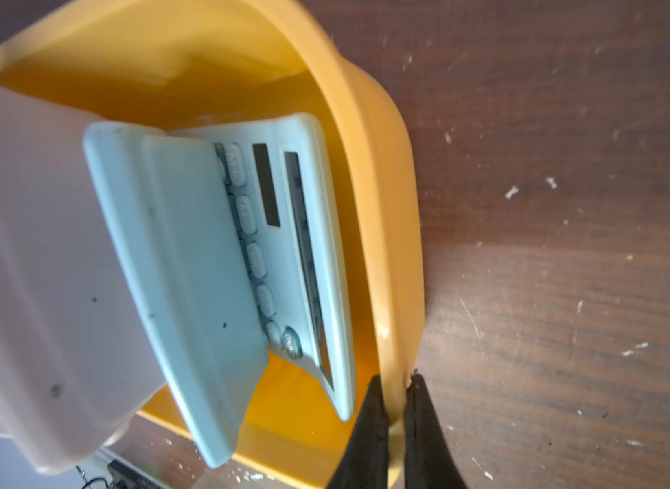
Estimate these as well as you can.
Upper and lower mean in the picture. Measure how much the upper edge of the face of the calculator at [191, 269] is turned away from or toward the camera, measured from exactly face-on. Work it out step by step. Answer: Normal (right, down, forward): x=0.96, y=-0.06, z=-0.28
Result: away from the camera by 3 deg
